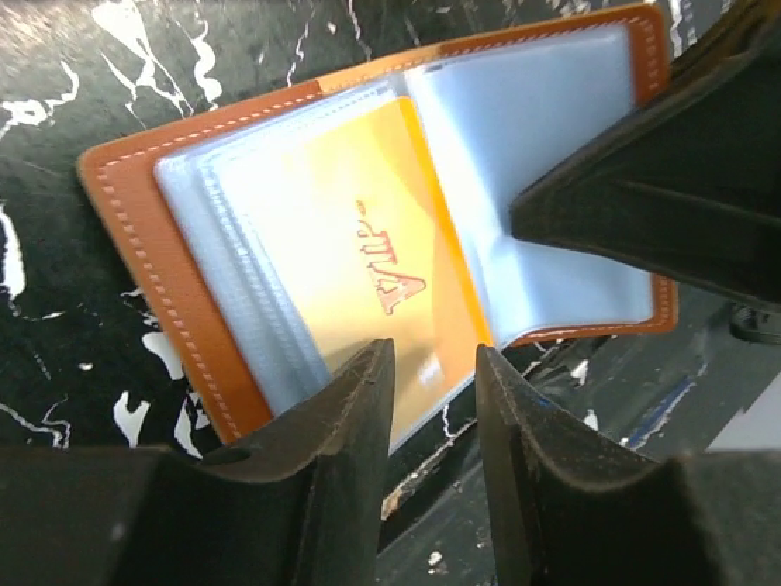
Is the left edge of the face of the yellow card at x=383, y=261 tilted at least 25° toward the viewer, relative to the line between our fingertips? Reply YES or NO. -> YES
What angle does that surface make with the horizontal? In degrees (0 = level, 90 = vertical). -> 5°
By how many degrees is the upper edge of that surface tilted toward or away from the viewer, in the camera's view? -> 5° toward the viewer
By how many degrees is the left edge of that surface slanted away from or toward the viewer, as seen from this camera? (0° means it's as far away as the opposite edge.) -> 32° toward the viewer
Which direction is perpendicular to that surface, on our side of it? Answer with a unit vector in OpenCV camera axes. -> x=0.54, y=0.12, z=-0.84
